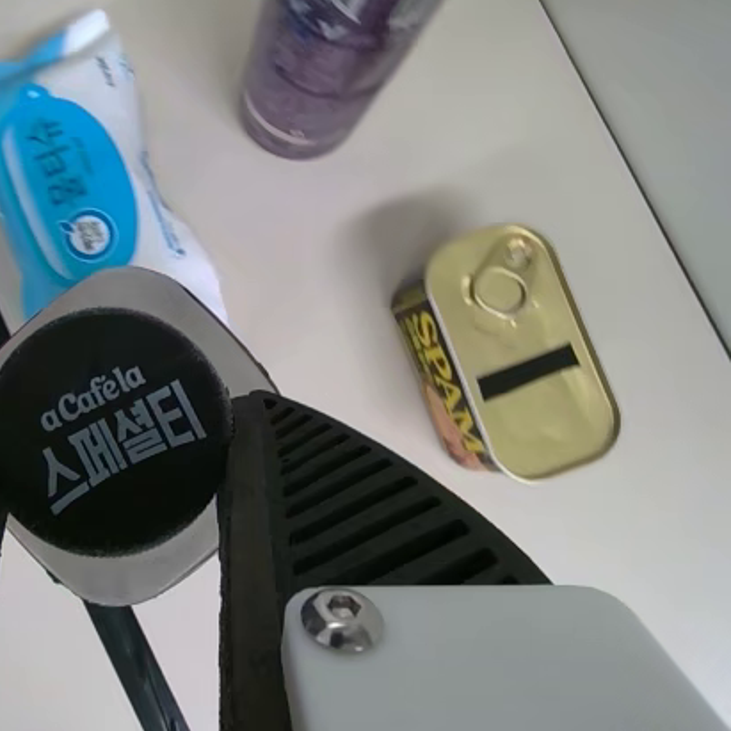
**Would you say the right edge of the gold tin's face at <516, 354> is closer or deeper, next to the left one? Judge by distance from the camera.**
Deeper

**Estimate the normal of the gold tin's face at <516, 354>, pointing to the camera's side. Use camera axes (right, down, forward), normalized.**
[0.29, -0.08, -0.95]

